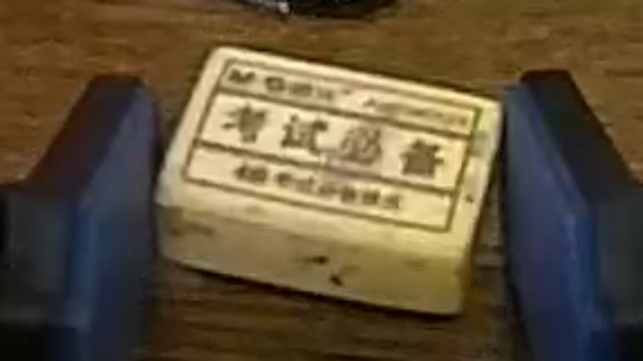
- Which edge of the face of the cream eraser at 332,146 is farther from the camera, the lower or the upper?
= The upper edge.
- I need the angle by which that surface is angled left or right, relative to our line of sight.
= 0°.
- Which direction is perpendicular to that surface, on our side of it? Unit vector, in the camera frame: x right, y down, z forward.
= [0.00, -0.52, -0.85]
